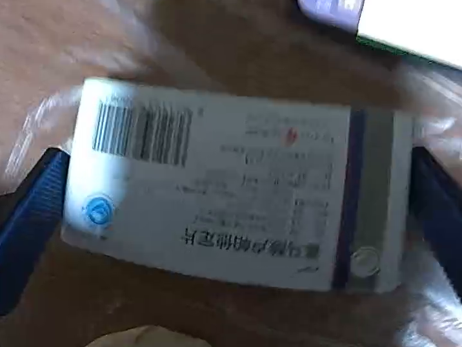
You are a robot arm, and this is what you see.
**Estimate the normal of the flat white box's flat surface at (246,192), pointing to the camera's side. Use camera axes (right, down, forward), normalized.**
x=-0.09, y=-0.01, z=-1.00

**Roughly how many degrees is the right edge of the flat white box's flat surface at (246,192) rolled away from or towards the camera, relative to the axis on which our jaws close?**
Towards by 5°

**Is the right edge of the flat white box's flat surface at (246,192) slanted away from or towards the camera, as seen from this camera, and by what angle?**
Towards by 3°

